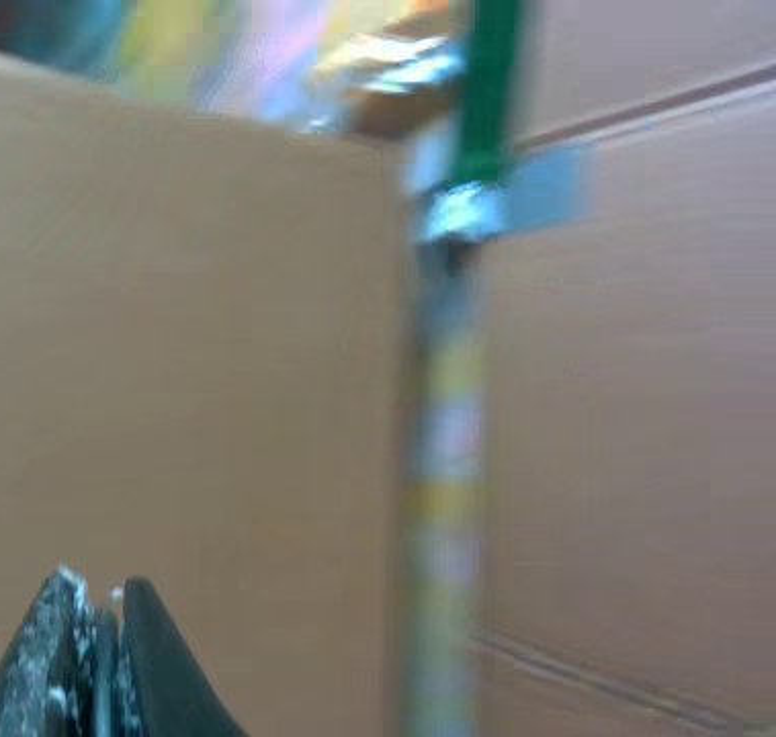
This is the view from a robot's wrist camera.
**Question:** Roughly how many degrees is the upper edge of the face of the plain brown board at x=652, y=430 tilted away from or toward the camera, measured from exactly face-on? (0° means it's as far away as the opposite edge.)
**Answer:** 6 degrees toward

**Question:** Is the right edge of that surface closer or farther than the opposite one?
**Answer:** closer

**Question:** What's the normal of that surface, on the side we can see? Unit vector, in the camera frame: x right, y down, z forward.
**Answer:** [-0.59, 0.03, -0.80]

